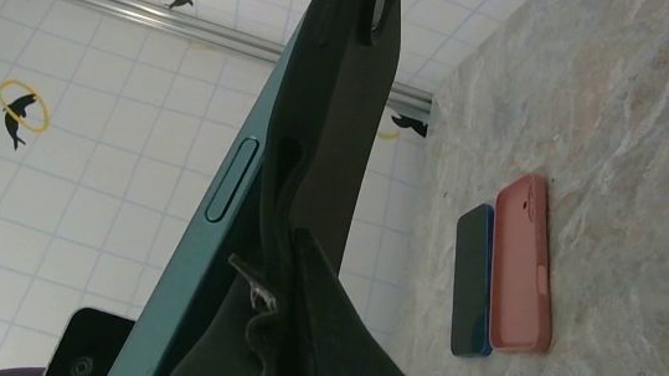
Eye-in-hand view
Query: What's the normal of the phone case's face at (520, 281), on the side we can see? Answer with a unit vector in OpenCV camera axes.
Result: (-0.94, -0.29, -0.15)
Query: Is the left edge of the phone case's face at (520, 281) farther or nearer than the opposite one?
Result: Farther
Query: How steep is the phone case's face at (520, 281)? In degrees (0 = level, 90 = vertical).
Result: 1 degree
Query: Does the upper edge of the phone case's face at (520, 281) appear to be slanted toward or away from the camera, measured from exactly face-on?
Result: Away
